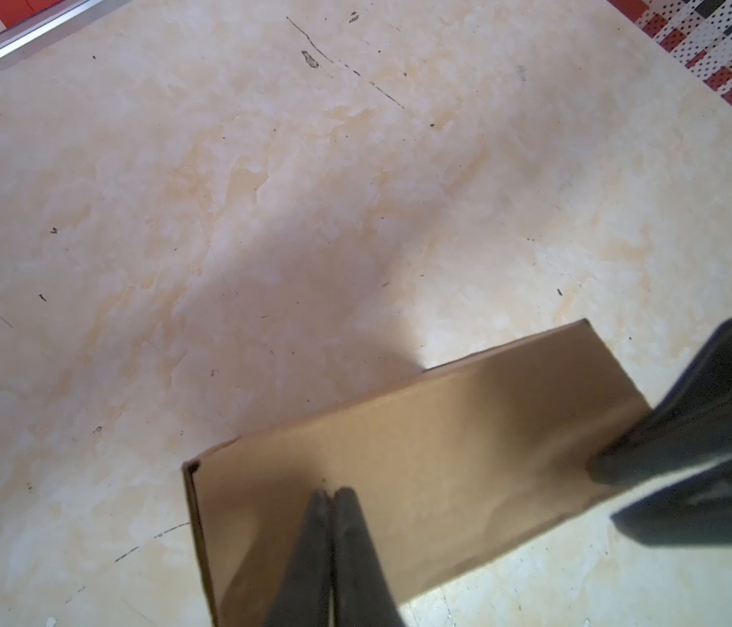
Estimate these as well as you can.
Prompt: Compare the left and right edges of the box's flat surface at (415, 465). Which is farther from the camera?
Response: right

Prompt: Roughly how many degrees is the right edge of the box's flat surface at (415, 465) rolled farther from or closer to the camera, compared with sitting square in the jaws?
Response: farther by 7°

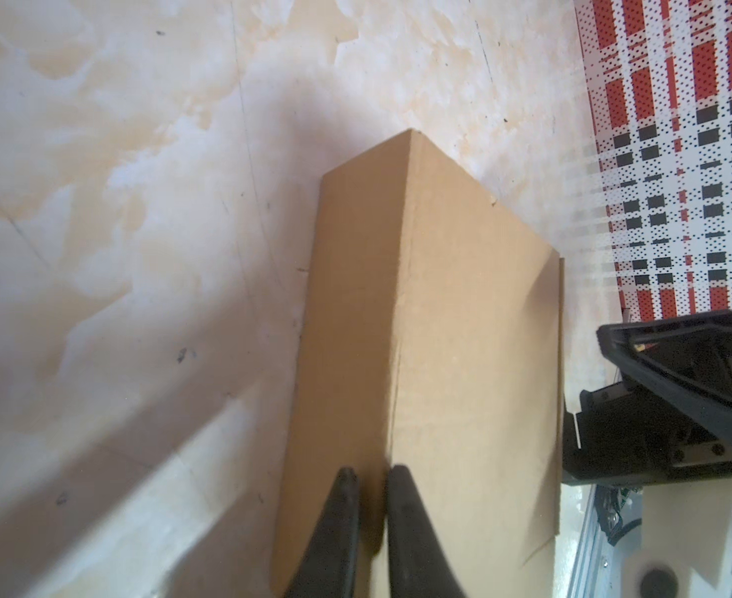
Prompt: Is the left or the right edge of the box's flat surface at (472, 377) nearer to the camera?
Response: left

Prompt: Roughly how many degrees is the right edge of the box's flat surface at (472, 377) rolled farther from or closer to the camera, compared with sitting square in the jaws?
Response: farther by 41°

